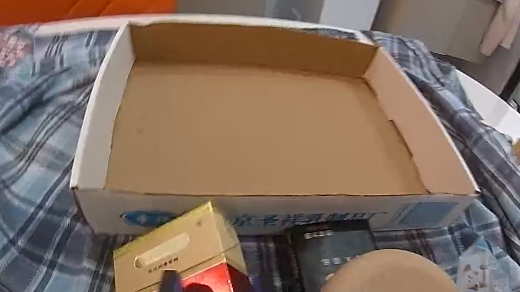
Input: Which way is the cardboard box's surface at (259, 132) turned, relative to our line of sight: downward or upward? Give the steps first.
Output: Normal (right, down, forward): [0.19, -0.70, -0.69]
Result: Upward
